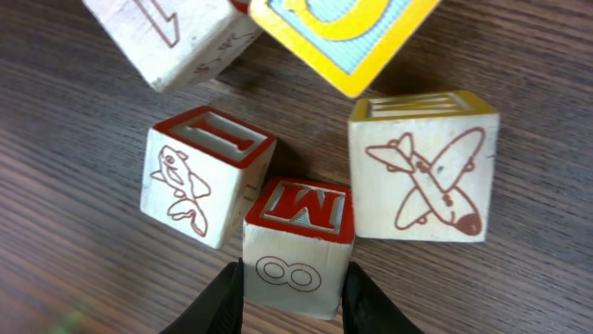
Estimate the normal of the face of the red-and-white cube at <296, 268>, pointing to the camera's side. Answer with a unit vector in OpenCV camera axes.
(-0.24, 0.36, -0.90)

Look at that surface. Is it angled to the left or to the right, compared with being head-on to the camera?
to the left

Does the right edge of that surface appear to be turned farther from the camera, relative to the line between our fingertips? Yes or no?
no

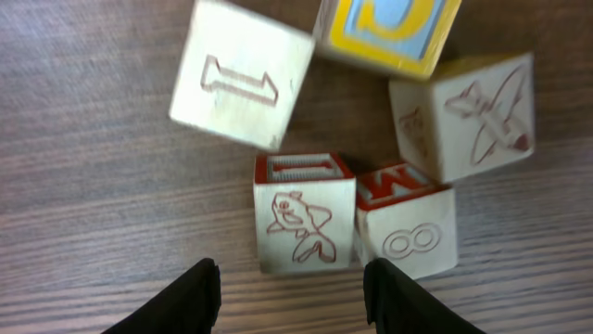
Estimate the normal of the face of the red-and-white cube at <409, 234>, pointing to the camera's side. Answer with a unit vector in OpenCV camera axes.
(0.10, 0.30, -0.95)

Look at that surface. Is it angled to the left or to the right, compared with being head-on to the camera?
to the right

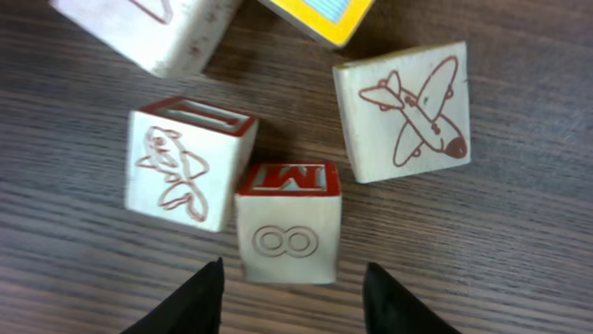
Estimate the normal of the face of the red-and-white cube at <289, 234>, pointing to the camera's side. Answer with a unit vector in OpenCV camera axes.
(-0.05, 0.33, -0.94)

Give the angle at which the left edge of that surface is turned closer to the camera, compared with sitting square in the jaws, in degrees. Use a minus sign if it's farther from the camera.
-3

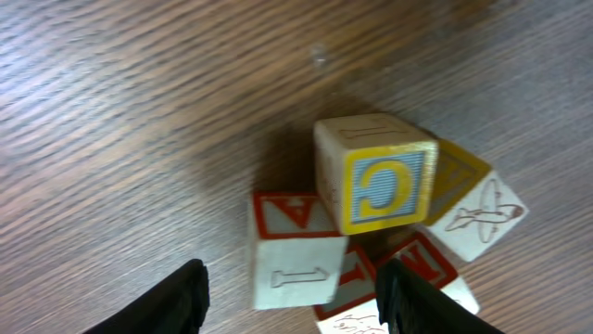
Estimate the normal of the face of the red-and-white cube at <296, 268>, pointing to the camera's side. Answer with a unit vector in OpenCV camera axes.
(0.20, 0.41, -0.89)

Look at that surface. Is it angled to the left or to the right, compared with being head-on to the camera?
to the right

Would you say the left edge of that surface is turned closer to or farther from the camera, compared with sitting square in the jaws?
closer to the camera

